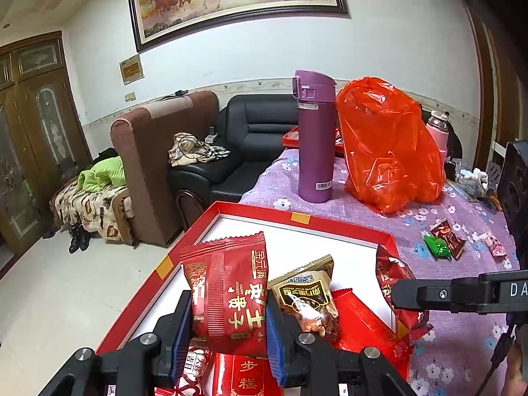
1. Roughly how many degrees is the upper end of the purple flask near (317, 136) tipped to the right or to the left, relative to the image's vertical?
0 degrees
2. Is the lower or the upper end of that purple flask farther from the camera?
lower
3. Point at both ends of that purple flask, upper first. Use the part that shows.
(314, 70) and (314, 202)
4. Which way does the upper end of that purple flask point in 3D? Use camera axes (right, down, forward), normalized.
x=-0.05, y=-0.87, z=-0.49
